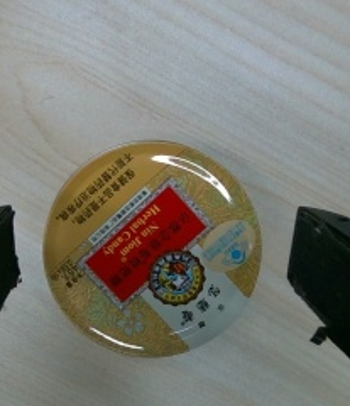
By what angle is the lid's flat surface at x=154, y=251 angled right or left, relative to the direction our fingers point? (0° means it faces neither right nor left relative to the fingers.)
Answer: 0 deg
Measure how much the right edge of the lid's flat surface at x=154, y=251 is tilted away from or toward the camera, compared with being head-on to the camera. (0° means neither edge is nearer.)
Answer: 6 deg away from the camera
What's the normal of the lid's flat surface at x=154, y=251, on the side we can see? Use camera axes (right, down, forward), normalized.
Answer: [0.16, 0.06, -0.98]
